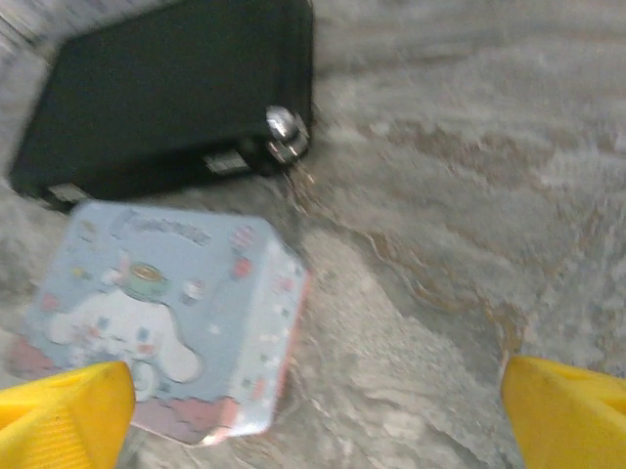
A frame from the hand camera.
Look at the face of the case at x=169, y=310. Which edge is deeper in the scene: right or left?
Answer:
left
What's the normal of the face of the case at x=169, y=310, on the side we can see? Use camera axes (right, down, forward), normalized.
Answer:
[-0.31, -0.39, -0.87]
